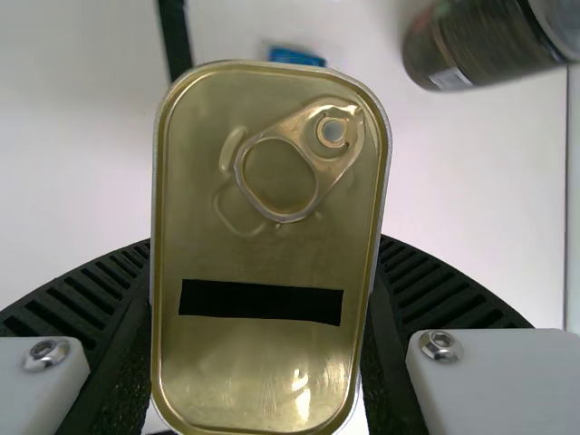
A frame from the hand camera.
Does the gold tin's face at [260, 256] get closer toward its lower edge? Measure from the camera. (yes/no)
No.
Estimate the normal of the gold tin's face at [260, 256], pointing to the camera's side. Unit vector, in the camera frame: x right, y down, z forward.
(0.03, 0.14, -0.99)
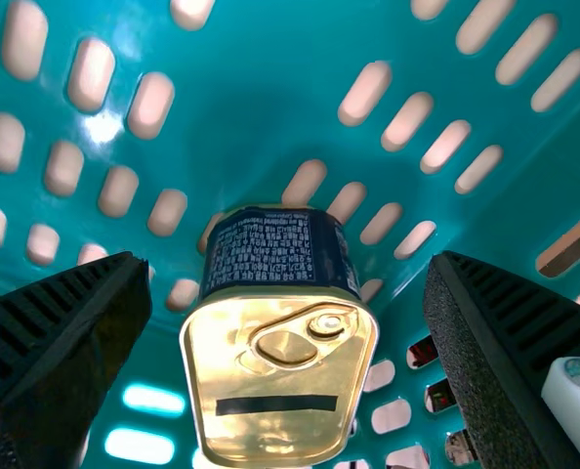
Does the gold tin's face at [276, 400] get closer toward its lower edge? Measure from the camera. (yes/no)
No.
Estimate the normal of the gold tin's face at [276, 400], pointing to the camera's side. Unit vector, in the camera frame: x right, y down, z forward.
(0.03, 0.54, -0.84)
